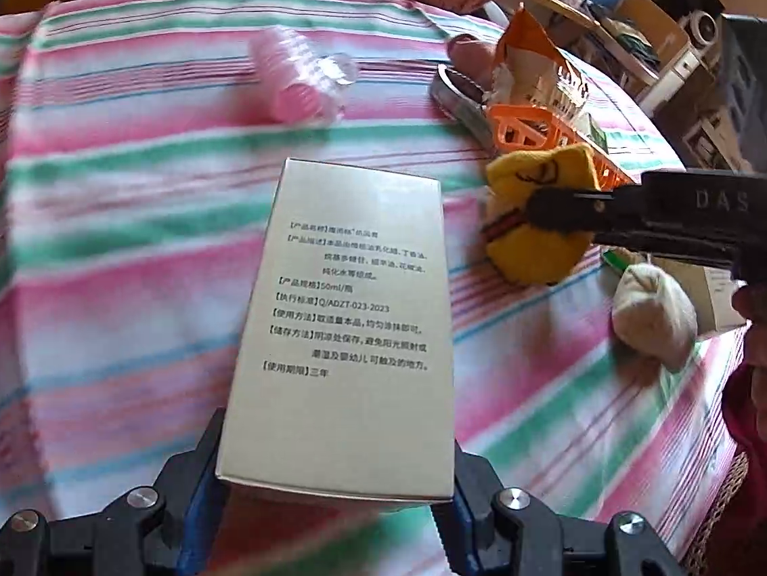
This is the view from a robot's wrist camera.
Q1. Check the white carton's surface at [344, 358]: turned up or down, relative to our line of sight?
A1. Up.

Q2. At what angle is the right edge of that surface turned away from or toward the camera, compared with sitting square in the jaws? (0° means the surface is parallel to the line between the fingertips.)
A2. Away by 6°.

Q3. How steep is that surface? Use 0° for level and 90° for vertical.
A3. 11°.

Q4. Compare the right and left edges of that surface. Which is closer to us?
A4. Left.

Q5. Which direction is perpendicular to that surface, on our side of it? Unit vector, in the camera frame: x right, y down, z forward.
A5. x=0.23, y=-0.51, z=-0.83

